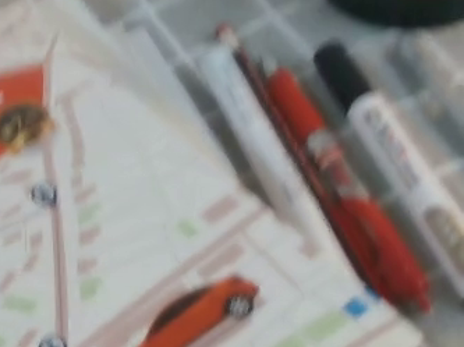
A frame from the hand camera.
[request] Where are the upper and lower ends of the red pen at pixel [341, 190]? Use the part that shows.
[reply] [273, 66] and [411, 317]
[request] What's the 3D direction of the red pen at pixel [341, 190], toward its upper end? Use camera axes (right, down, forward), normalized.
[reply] [-0.36, -0.76, 0.54]
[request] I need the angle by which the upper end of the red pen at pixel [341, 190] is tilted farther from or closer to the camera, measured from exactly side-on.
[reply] farther by 30 deg
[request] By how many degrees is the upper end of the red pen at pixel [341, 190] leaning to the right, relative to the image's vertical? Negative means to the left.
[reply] -29
